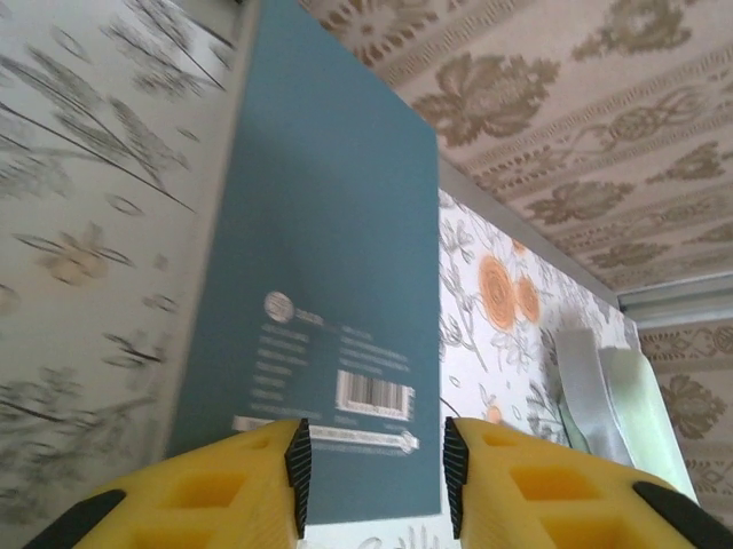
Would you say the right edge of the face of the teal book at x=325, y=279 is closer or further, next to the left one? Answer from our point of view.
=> further
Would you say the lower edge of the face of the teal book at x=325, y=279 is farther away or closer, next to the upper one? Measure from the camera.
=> closer
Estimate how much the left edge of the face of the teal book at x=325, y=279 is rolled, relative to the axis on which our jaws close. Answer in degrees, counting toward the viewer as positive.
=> 47
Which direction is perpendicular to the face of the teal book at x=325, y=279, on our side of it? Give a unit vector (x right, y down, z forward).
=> (0.71, -0.22, -0.67)
